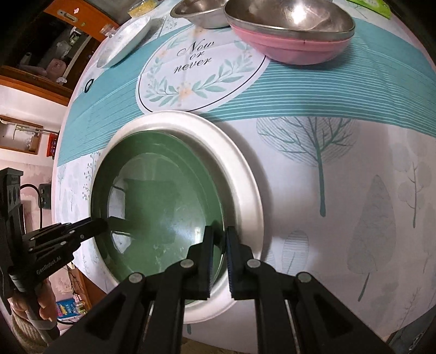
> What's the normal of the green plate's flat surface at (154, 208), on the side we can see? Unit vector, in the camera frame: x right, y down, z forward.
(-0.32, -0.10, -0.94)
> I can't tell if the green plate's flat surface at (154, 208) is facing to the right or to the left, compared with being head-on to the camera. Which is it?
Left.
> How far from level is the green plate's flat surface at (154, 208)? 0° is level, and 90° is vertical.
2°.
